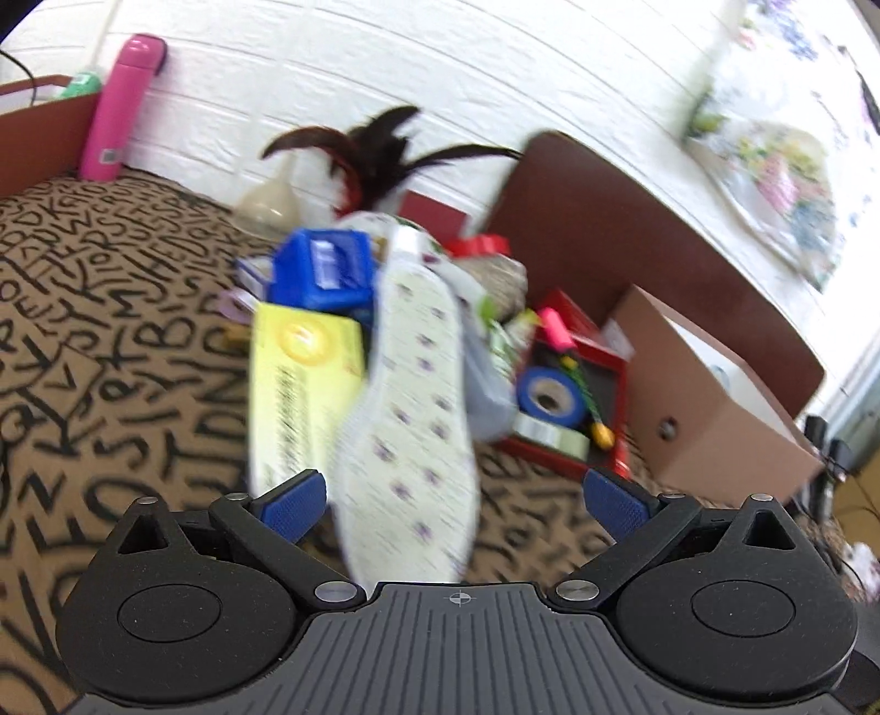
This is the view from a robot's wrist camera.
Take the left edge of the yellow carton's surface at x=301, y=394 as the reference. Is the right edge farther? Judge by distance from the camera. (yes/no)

Yes.

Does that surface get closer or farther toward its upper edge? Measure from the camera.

Farther.

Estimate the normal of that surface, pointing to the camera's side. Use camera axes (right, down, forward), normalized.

x=0.50, y=-0.58, z=-0.64

